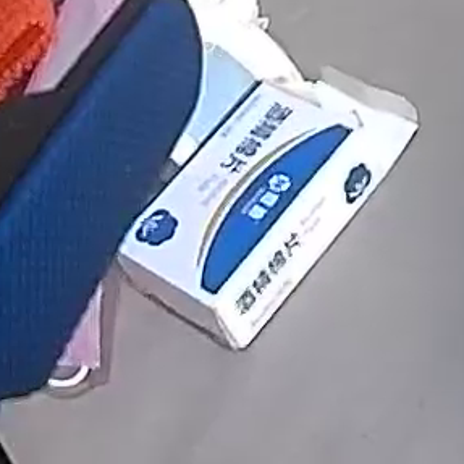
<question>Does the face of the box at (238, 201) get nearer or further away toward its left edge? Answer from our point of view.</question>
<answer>further away</answer>
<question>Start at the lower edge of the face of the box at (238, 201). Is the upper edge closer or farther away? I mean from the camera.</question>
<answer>farther away</answer>
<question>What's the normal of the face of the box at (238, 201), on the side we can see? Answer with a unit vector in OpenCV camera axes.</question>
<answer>x=-0.26, y=-0.56, z=-0.79</answer>
